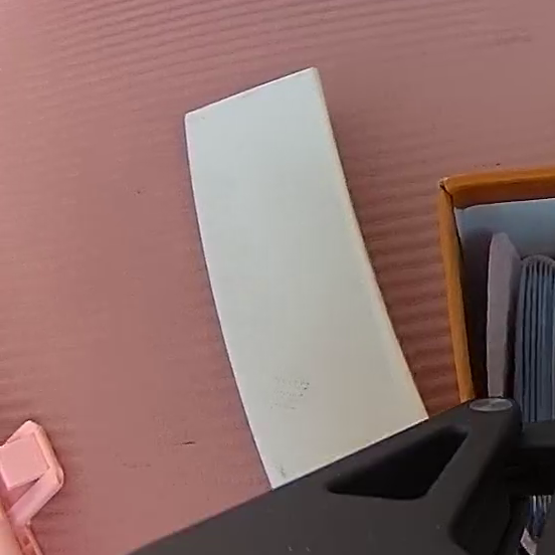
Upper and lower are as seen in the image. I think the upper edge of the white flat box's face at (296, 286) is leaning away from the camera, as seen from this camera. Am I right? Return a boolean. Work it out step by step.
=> Normal (right, down, forward): [-0.31, -0.34, -0.89]
Result: True
